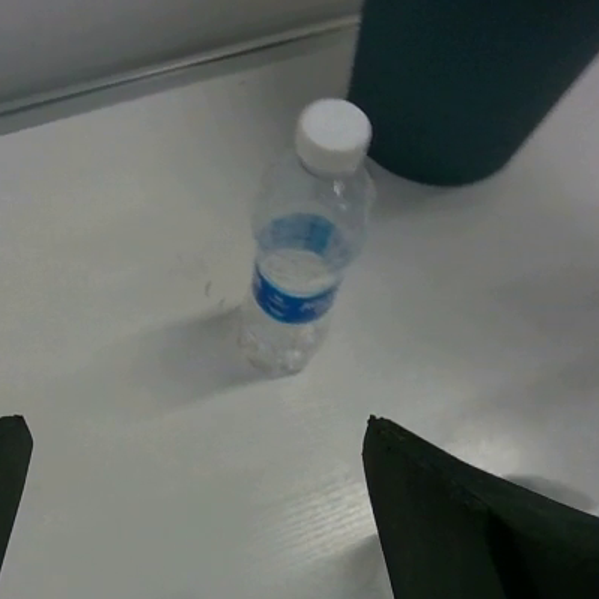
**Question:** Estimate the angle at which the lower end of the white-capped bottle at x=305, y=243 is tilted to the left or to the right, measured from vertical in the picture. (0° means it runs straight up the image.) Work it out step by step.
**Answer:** Ends: lower x=272, y=373; upper x=342, y=100
Result: 14 deg to the left.

